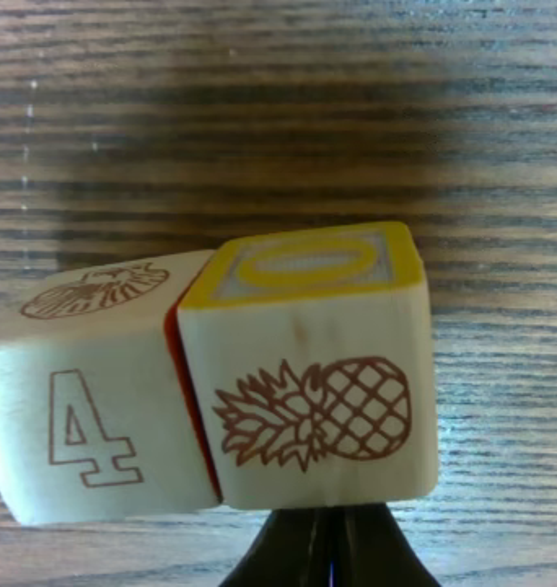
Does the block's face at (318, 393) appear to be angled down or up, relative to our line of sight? down
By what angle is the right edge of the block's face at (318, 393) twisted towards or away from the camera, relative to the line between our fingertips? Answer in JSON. {"direction": "towards", "degrees": 1}
